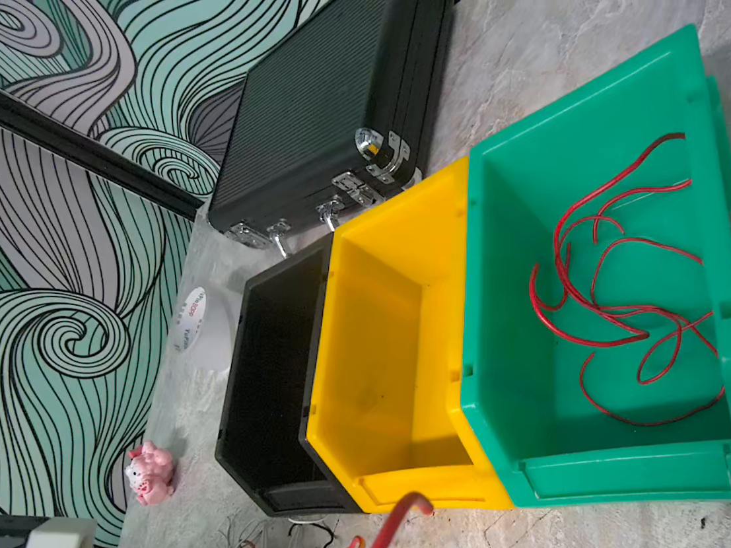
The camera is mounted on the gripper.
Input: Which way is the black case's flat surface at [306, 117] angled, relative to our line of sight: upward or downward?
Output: up
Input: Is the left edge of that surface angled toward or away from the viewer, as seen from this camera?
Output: away
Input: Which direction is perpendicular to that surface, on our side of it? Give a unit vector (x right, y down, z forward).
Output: [-0.76, -0.39, -0.52]
